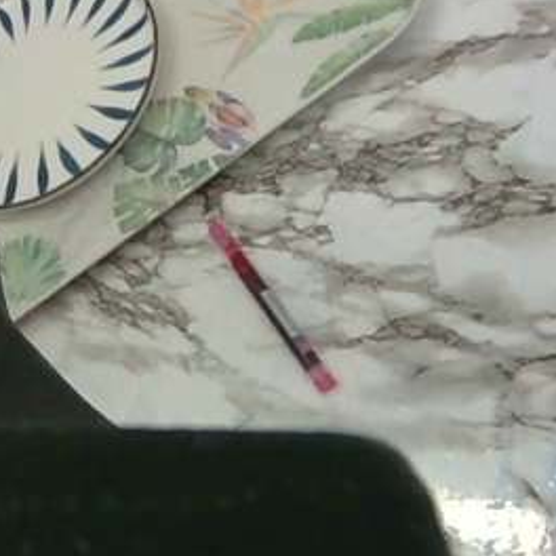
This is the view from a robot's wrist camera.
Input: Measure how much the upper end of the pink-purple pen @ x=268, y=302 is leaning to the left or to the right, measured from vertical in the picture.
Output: 35° to the left
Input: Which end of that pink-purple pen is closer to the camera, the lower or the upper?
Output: the lower end
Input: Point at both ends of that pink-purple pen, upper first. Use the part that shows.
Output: x=210, y=220 and x=331, y=390
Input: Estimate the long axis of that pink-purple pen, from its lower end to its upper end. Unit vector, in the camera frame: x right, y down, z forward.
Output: (-0.51, -0.74, 0.44)
